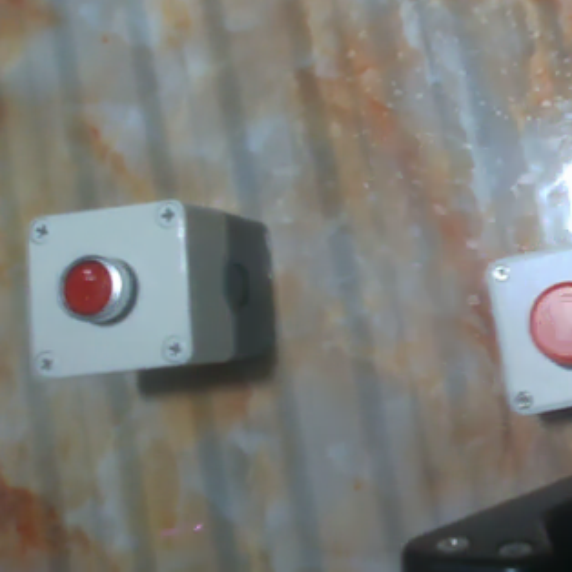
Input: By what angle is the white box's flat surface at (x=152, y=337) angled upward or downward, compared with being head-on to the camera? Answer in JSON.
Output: {"direction": "none", "degrees": 0}
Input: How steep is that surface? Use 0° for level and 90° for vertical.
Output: 1 deg
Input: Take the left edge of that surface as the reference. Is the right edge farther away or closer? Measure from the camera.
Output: Closer
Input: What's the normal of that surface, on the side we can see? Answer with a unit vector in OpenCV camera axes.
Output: [-0.39, -0.06, -0.92]
